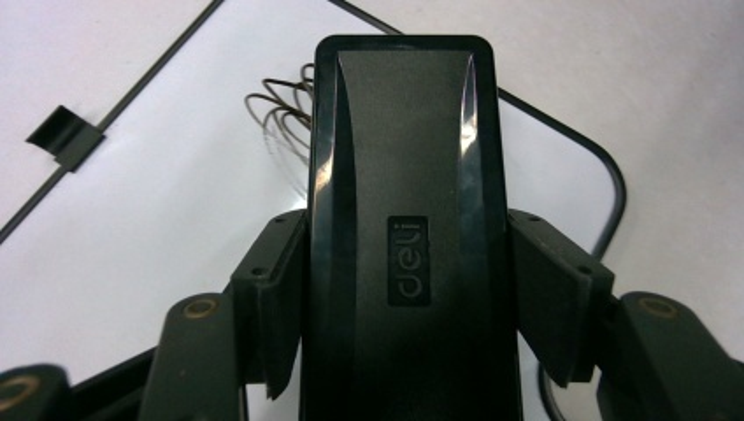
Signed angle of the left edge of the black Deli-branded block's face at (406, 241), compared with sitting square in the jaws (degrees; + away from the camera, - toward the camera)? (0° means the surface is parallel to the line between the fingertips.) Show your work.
Normal (right, down, forward): [0.02, -0.20, -0.98]
Line between the fingertips: [1.00, 0.00, 0.00]
Result: -1

